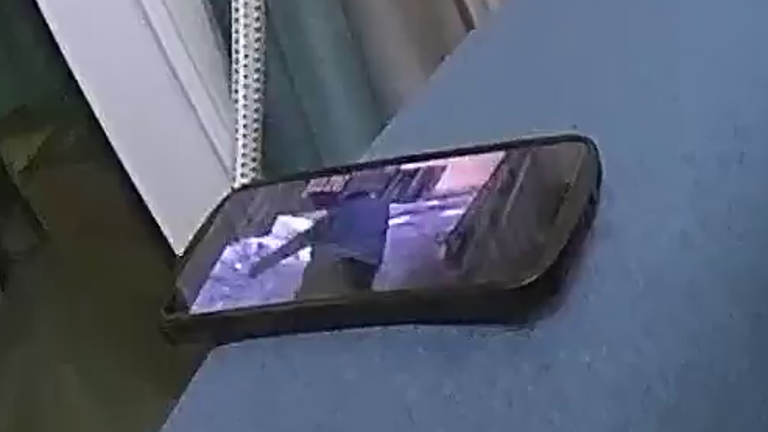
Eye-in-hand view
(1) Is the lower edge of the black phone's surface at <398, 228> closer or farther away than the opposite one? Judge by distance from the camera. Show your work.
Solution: Normal (right, down, forward): (-0.37, -0.76, -0.53)
Result: closer
